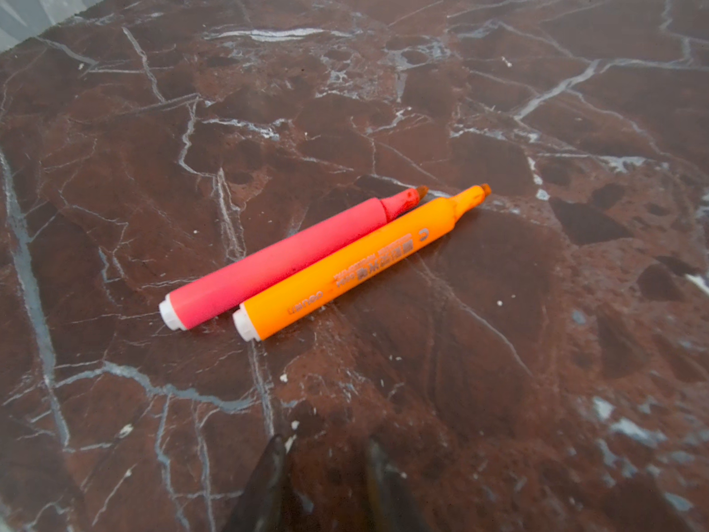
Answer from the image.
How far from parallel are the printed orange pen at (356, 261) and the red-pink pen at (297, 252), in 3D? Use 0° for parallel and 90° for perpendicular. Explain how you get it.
Ends: left (237, 328); right (489, 187)
Axis, right to left (right, down, forward): (-0.84, 0.45, -0.30)
Other ends: right (426, 187); left (163, 320)
Other axis, left to right: (0.86, -0.43, 0.28)
Result: 1°

